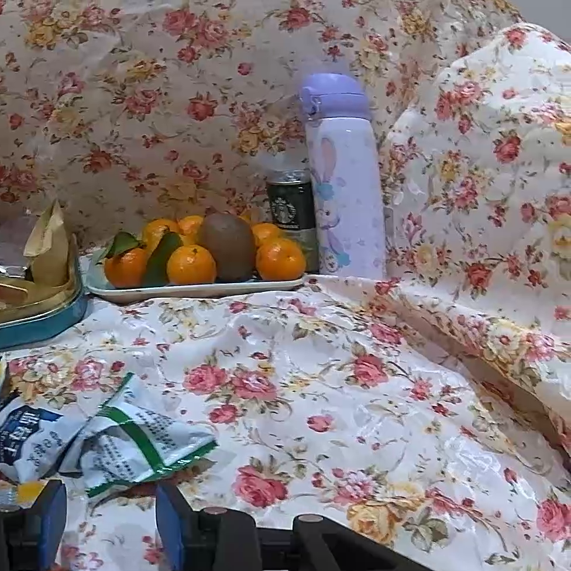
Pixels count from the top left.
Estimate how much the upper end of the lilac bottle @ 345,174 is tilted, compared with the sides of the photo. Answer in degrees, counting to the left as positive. 7
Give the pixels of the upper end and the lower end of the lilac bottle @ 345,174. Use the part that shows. 327,71 and 354,279
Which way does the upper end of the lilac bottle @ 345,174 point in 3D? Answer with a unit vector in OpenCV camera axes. [-0.06, -0.97, -0.22]
